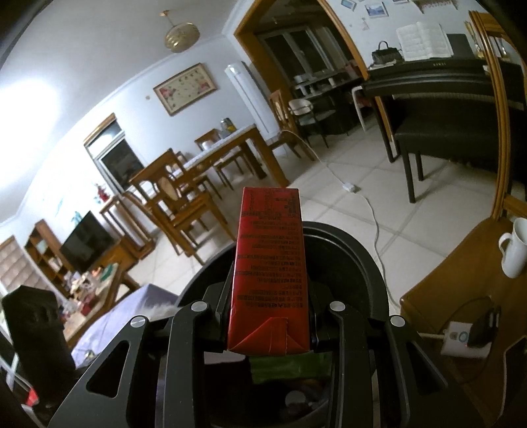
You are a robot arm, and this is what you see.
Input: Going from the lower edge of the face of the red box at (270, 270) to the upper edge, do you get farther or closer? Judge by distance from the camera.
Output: Farther
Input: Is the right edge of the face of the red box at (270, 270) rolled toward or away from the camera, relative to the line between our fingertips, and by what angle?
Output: Away by 1 degree
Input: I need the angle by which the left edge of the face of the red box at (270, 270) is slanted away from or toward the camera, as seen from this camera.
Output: Toward by 3 degrees
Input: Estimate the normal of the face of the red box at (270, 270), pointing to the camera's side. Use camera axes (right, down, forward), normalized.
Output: (0.01, -0.61, -0.79)
